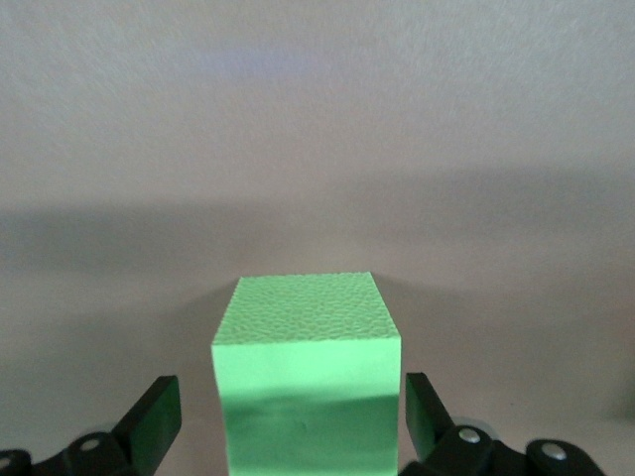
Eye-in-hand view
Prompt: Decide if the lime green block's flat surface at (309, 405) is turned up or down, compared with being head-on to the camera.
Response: Down

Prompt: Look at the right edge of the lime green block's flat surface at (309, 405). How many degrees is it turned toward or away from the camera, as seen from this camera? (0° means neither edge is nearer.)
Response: Toward the camera by 2°

